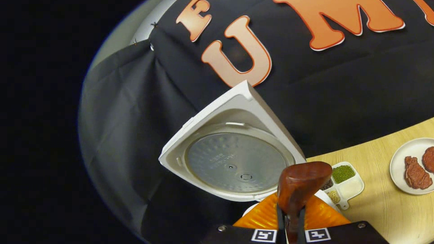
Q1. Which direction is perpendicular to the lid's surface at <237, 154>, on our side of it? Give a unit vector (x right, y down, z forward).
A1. (-0.29, 0.53, -0.80)

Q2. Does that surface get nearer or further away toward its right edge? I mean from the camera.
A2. Nearer

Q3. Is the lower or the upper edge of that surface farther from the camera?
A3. Lower

